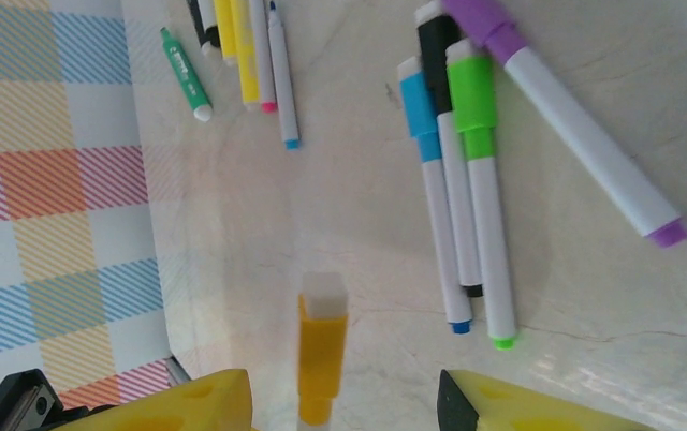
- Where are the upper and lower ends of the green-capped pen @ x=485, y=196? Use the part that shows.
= x=466, y=39 and x=503, y=349
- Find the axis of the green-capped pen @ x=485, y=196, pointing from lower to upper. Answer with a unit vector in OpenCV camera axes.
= [-0.18, -0.97, -0.14]
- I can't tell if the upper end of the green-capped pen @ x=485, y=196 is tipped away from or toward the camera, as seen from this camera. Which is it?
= Toward
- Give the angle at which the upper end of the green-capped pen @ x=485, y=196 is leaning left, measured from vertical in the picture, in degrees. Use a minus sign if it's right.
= 7
